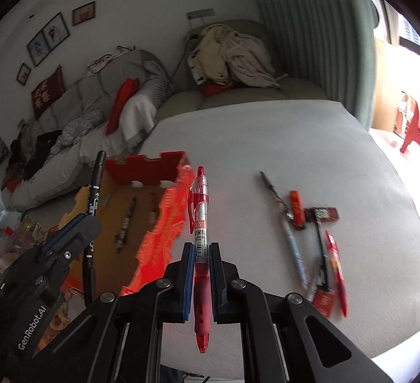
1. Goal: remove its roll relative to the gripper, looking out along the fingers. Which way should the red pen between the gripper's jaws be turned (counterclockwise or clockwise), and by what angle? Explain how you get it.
Ends: upper (x=197, y=166); lower (x=205, y=352)
Axis, lower to upper (right, down, forward): (-0.06, -0.89, 0.45)
Fingers: (-0.04, -0.21, 0.98)
Result: turn it CW by 4 degrees
